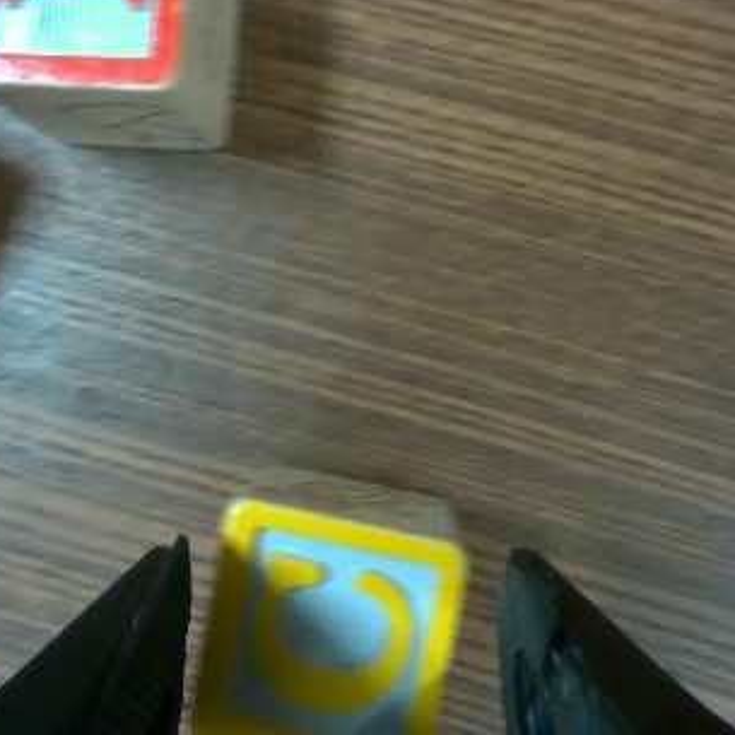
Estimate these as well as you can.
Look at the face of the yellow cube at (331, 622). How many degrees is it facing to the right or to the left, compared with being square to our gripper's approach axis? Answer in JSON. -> {"direction": "left", "degrees": 4}
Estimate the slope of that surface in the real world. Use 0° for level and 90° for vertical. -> 1°
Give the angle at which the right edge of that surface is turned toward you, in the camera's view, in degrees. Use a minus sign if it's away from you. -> 5
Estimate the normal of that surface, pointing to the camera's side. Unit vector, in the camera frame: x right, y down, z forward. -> [-0.03, 0.03, -1.00]
